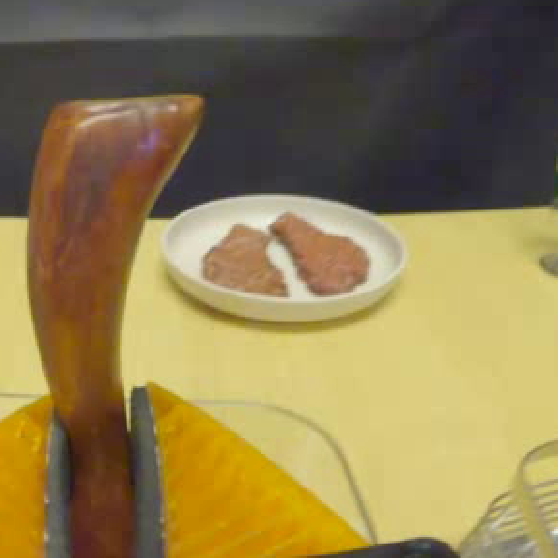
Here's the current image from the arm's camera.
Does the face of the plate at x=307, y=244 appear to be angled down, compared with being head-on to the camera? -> No.
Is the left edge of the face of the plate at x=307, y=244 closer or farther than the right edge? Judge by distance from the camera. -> Closer.
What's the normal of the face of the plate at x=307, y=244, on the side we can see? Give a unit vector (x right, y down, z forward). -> (0.08, -0.84, -0.54)
